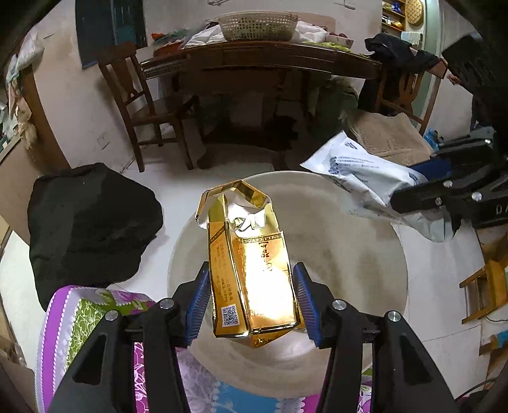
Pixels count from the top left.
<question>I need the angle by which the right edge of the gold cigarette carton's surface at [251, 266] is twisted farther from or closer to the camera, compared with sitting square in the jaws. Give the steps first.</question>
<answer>Normal (right, down, forward): (0.00, -0.55, -0.83)
Line between the fingertips: (1.00, 0.01, 0.02)
Result: closer by 1 degree</answer>
